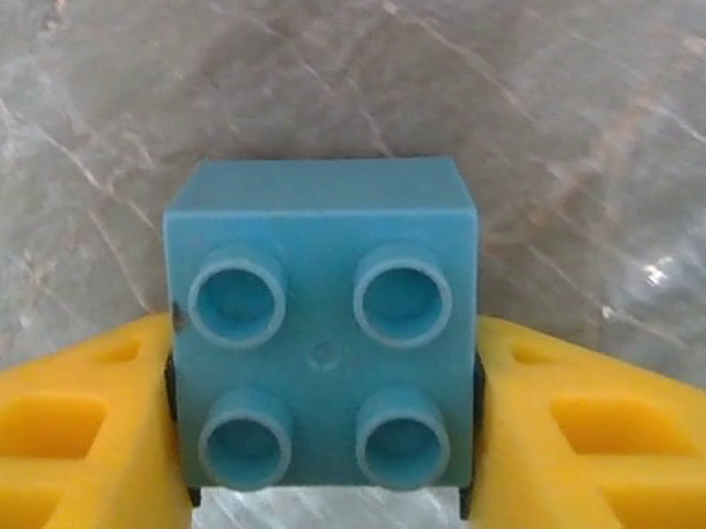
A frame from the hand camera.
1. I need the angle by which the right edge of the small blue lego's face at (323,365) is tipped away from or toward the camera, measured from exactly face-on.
3 deg toward
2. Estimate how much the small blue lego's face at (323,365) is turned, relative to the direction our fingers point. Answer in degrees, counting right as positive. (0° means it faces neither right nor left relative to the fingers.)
-2
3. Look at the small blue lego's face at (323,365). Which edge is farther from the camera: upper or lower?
lower
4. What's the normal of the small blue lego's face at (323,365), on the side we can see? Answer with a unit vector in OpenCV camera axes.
(0.00, 0.36, -0.93)
